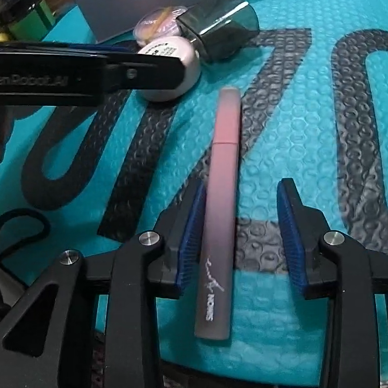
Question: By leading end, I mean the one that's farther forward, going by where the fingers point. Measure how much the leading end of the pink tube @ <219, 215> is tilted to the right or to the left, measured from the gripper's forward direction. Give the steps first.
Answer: Ends: upper <230, 87>; lower <211, 340>
Axis, lower to upper (right, down, forward): [0.12, -0.92, 0.36]
Fingers: [0.16, -0.52, 0.84]
Result: 3 degrees right

